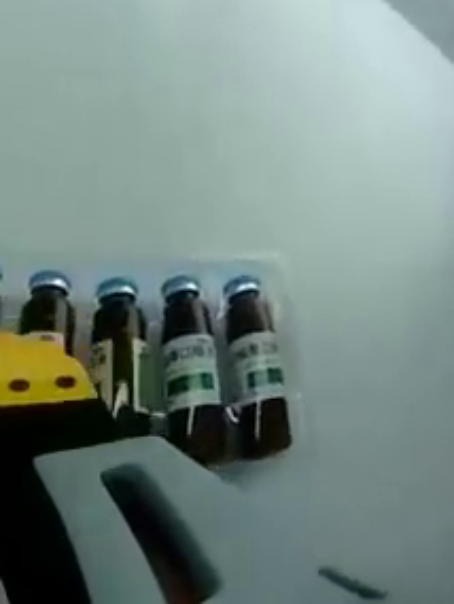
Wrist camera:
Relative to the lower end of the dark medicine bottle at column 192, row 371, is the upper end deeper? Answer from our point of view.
Yes
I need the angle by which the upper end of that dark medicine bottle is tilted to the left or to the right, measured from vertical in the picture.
Left by 5°
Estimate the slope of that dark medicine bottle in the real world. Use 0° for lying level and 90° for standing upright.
6°
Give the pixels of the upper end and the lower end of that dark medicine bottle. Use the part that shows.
column 180, row 274 and column 197, row 467
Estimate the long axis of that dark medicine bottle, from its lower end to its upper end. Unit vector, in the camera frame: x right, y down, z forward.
x=-0.21, y=-0.81, z=0.54
